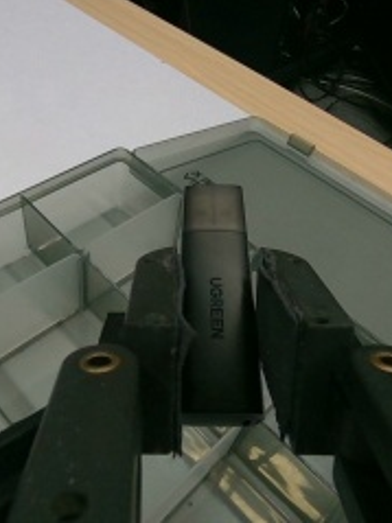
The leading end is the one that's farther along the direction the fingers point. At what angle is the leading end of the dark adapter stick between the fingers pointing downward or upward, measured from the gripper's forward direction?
upward by 51°
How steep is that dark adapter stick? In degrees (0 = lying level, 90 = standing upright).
20°
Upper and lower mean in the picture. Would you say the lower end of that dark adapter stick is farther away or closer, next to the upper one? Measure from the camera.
closer
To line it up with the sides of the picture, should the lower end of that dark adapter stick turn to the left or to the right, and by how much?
turn it to the left by 3°
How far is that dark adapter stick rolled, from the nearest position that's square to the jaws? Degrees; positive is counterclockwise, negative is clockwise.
2
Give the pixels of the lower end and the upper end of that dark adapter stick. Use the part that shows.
225,425 and 213,185
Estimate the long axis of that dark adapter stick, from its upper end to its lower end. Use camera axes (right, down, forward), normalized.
x=0.03, y=0.94, z=-0.35
